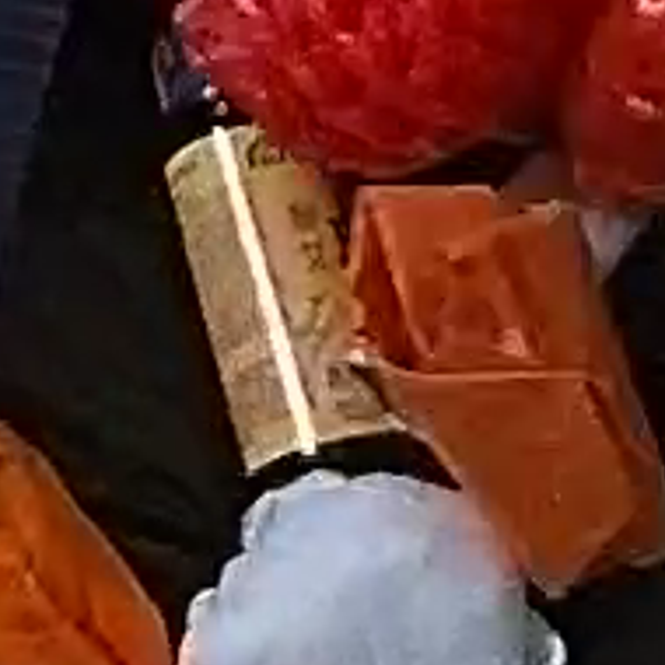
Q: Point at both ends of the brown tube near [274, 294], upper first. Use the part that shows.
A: [233, 126] and [316, 461]
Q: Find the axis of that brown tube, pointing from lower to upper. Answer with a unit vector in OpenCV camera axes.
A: (-0.22, -0.94, 0.26)
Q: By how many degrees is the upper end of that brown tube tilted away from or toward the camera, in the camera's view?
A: 16° away
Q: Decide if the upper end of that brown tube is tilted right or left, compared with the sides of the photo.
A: left
